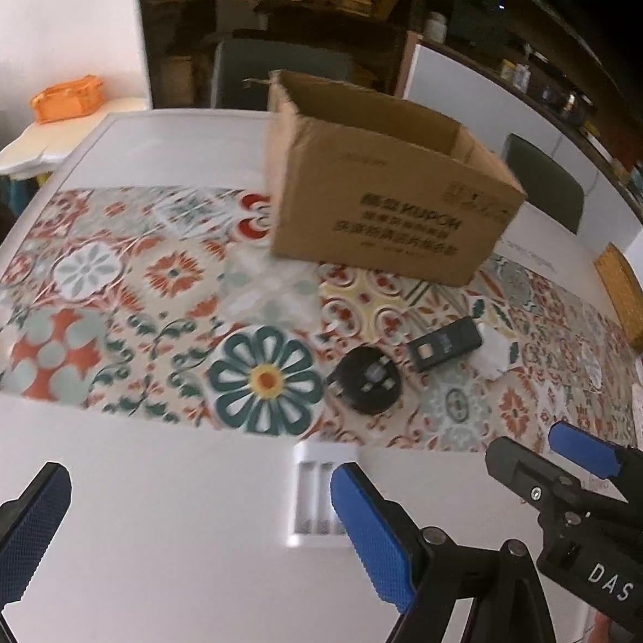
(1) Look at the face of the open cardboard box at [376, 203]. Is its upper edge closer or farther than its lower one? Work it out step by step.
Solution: Normal (right, down, forward): x=0.06, y=0.85, z=-0.53
Result: closer
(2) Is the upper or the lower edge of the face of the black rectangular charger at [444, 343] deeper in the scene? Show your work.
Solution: Normal (right, down, forward): x=-0.27, y=-0.36, z=-0.89
Result: the upper edge
